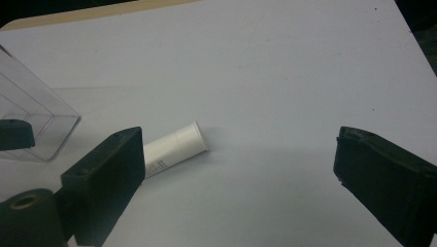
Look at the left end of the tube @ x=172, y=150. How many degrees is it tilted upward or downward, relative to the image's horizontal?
25° down.
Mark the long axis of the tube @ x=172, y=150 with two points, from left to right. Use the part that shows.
x=139, y=165 and x=203, y=135
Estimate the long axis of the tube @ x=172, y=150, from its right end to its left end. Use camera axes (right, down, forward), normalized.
(-0.90, 0.43, 0.02)
